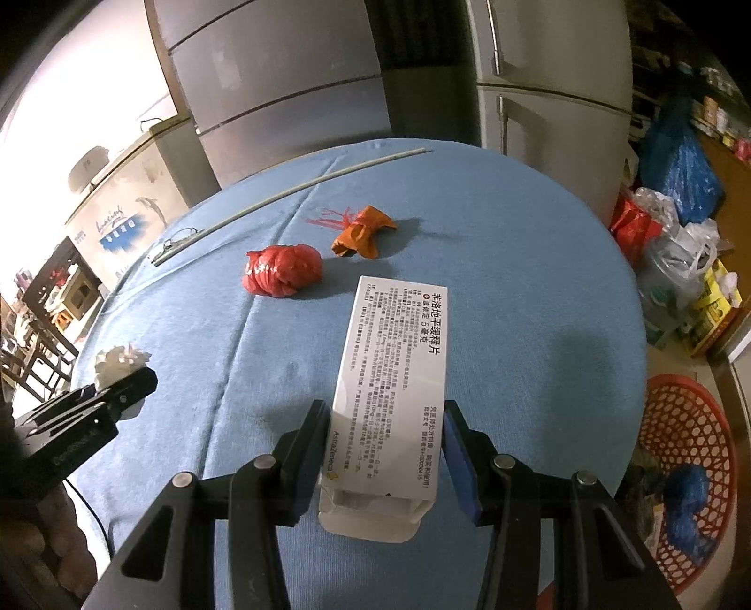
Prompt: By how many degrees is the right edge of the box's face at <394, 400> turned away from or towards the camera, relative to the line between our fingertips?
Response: 0 deg.

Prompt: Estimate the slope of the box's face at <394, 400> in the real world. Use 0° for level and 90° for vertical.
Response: 12 deg.

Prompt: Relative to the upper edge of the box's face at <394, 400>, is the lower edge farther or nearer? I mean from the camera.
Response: Nearer.

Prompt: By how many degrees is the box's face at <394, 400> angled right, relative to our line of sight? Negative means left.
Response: 3

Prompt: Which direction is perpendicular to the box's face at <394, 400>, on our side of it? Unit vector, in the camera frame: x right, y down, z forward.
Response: (0.00, -0.59, -0.80)

